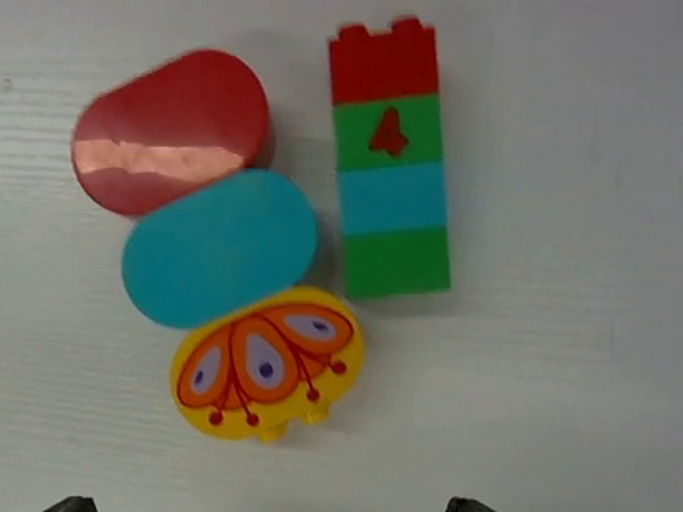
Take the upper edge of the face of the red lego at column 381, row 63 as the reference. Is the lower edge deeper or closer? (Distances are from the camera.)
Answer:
closer
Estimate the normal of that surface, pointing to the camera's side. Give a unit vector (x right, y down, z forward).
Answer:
(0.00, -0.08, -1.00)
